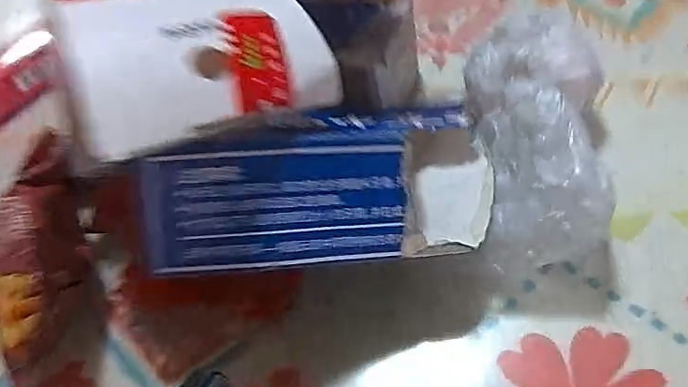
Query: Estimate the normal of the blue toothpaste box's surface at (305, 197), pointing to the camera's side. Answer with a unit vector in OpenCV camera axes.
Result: [0.19, -0.01, -0.98]
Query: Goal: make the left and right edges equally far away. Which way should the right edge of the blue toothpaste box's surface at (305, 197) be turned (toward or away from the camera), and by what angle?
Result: turn it toward the camera by 7°
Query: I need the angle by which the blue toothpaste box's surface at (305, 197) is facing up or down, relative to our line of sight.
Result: 0°
